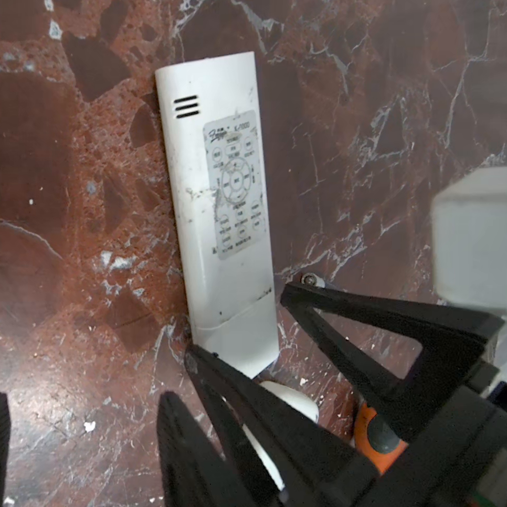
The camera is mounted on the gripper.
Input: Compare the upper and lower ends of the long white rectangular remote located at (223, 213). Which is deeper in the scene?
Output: lower
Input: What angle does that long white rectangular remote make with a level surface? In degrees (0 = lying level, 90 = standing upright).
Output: 0 degrees
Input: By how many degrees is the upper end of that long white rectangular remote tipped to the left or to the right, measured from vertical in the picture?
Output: 5 degrees left
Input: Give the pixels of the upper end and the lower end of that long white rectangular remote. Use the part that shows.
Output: (209, 55) and (238, 376)
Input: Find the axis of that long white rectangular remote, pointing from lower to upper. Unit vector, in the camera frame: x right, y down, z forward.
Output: [-0.05, -0.93, -0.35]
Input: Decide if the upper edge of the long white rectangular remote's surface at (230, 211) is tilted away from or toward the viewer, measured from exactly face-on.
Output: toward
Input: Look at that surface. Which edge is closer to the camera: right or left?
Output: left
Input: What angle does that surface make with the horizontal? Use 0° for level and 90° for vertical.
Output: 1 degree
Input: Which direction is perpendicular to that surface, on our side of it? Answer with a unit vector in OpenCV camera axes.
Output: [0.80, 0.18, -0.58]
